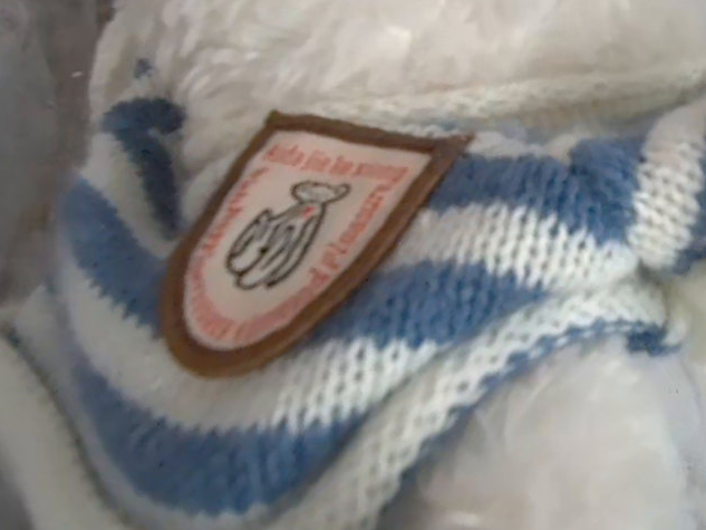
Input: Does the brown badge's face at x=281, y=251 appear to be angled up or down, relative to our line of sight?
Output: Up.
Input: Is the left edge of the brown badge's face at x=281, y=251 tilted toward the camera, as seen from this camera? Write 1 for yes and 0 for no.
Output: 0
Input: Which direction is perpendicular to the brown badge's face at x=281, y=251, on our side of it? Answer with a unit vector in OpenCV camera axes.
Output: (-0.47, -0.56, -0.68)
